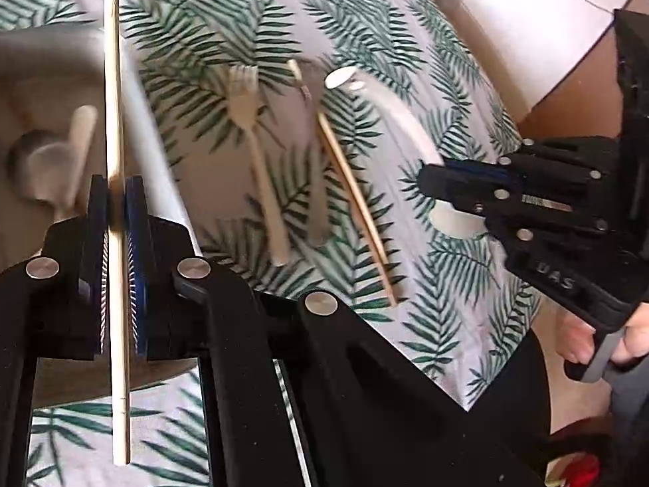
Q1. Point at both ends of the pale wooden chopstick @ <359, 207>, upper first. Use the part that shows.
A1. <315, 109> and <395, 306>

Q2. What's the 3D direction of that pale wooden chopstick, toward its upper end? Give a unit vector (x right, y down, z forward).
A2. x=-0.38, y=-0.92, z=0.04

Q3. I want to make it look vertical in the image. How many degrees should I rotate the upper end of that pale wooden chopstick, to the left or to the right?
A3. turn it right by 22°

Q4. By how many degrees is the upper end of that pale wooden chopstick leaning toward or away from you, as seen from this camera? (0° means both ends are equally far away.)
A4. away by 5°

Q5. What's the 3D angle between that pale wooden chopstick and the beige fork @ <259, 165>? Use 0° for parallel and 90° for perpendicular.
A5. 9°

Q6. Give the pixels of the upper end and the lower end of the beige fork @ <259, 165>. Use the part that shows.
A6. <231, 66> and <282, 265>

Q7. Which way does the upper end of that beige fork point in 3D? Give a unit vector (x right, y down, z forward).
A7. x=-0.27, y=-0.95, z=0.16

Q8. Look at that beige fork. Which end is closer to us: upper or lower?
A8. lower

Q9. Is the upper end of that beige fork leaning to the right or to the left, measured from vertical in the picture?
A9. left

